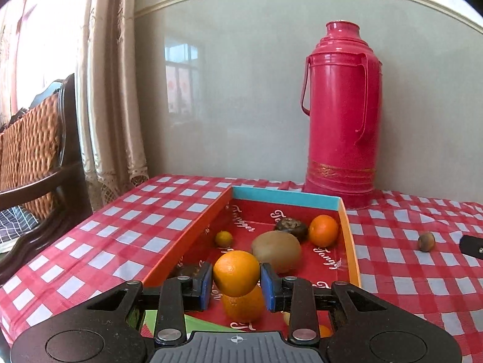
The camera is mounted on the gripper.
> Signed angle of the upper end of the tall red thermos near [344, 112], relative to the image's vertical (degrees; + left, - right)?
0
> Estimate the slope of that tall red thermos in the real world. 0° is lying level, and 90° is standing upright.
88°
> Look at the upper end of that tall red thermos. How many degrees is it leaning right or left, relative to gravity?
left by 2°
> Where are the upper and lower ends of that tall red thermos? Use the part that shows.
[338, 20] and [337, 207]
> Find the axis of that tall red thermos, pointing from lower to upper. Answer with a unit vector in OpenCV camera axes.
x=-0.05, y=-0.94, z=-0.33
